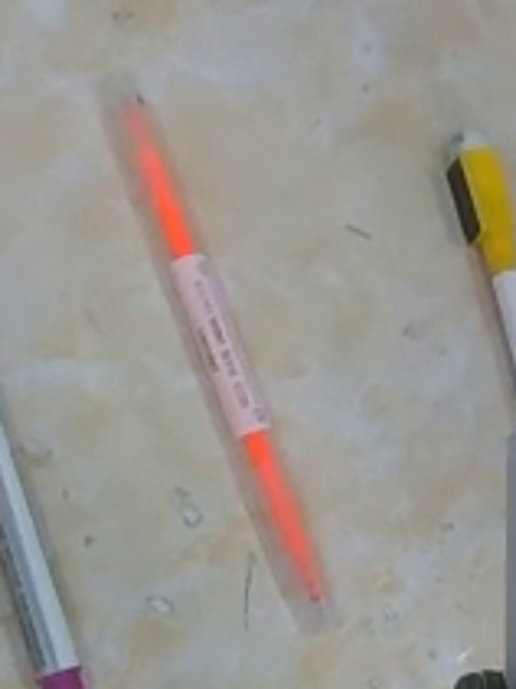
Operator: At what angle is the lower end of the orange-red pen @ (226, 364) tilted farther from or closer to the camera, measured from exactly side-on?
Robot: closer by 14°
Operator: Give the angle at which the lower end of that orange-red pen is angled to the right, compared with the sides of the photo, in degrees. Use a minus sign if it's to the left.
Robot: 21
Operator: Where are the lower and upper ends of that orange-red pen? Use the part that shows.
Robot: (319, 608) and (125, 99)
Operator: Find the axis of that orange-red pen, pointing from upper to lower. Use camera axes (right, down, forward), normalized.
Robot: [0.33, 0.91, -0.23]
